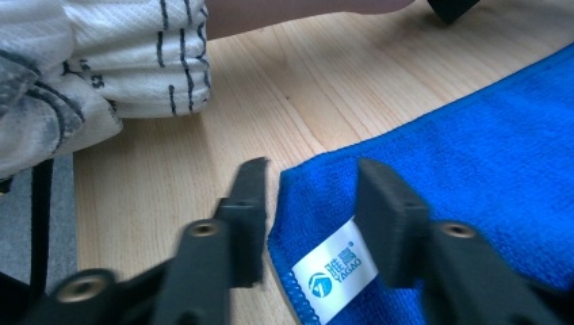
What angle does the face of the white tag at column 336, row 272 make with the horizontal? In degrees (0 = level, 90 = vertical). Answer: 1 degree
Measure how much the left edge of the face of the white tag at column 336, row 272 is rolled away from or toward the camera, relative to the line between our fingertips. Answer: 7 degrees away
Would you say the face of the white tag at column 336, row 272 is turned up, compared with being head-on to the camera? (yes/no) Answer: yes
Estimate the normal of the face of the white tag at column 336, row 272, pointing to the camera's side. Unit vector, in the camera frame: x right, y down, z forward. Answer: [-0.11, -0.52, -0.85]
